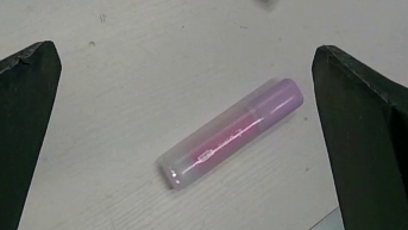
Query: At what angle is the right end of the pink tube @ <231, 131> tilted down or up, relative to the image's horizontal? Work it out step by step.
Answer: Ends: right <295, 83>; left <164, 180>
Result: 36 degrees up
